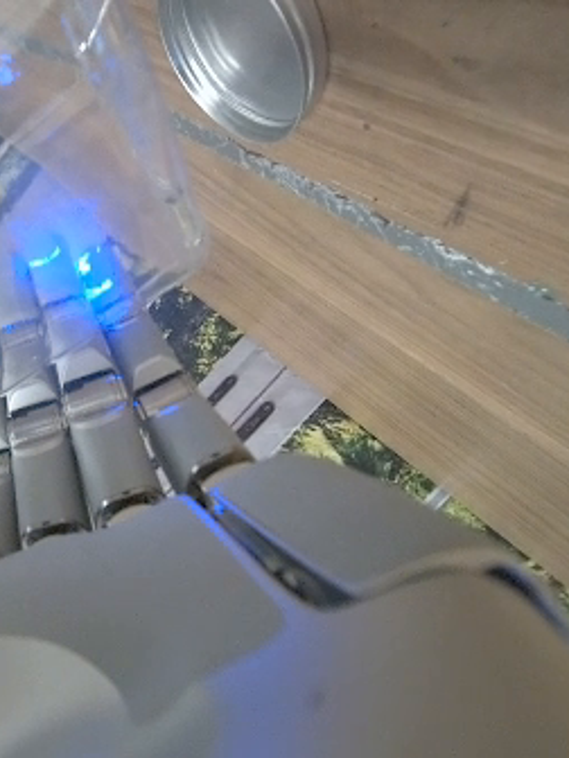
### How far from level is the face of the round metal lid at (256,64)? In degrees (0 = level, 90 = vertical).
1 degree

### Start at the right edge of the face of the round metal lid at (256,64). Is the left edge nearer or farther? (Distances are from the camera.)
Farther

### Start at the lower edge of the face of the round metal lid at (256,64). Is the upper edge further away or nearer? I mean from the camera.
Nearer

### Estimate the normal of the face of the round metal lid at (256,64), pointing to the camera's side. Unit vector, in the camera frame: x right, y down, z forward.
(-0.68, 0.69, -0.25)

